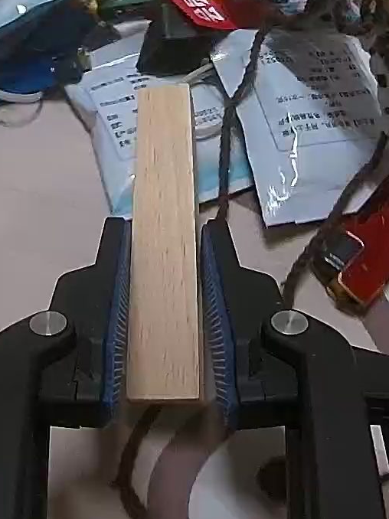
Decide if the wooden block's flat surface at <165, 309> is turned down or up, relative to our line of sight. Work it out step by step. Normal (right, down, forward): [0.02, -0.34, -0.94]
Result: Up.
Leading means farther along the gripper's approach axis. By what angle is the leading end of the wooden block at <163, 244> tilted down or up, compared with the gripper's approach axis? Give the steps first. Ends: upper <161, 84>; lower <165, 402>
Axis, lower to upper (right, down, forward): [-0.04, -0.93, 0.37]
Fingers: [-0.05, -0.54, 0.84]
Result: 36 deg up.
